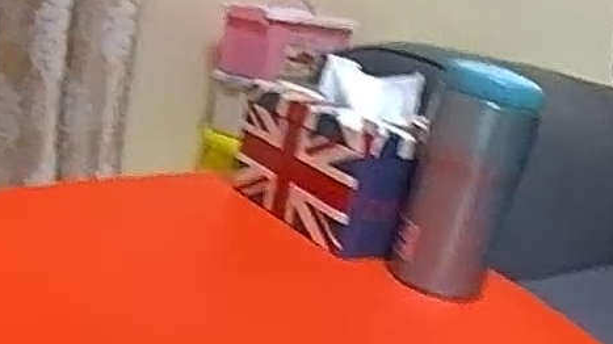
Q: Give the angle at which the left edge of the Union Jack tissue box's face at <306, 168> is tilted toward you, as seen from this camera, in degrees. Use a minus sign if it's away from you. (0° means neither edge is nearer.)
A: -57
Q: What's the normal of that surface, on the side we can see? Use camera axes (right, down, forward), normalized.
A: x=-0.84, y=0.00, z=-0.55
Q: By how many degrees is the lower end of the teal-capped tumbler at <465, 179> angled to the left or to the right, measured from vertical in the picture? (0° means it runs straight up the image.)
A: 16 degrees left.
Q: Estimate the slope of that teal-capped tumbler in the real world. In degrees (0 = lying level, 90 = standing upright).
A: 89 degrees.
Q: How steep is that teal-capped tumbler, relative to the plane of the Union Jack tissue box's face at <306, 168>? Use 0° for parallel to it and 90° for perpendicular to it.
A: 0 degrees.
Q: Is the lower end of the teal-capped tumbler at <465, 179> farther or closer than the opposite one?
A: Farther.
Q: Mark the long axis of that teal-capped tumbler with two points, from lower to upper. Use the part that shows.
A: <432, 294> and <496, 65>
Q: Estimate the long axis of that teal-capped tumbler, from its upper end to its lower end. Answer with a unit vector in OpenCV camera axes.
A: x=-0.17, y=0.96, z=0.24
